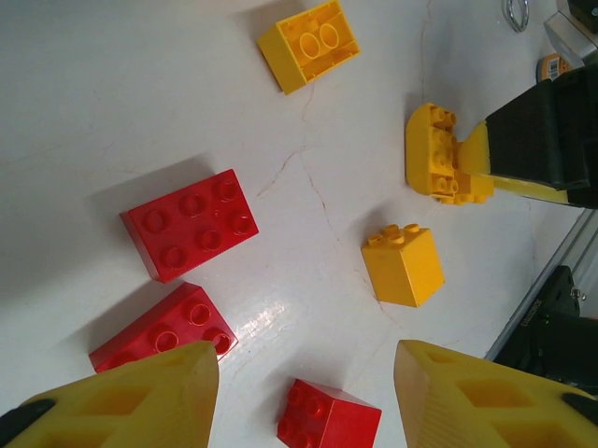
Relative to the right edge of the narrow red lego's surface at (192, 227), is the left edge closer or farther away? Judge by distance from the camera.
Closer.
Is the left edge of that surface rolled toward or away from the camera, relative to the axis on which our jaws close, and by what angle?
35 deg toward.
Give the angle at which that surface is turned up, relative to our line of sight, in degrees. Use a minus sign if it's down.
4
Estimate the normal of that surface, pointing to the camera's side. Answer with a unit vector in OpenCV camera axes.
x=0.56, y=-0.07, z=-0.83
